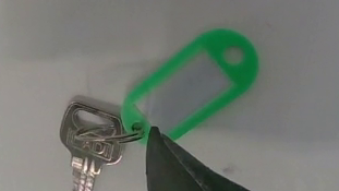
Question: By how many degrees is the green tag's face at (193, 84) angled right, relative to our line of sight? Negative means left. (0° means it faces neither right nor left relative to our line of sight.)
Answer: -8

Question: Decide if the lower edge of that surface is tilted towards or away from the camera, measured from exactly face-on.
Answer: away

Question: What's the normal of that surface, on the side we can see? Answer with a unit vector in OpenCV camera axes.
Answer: (-0.18, 0.27, -0.95)

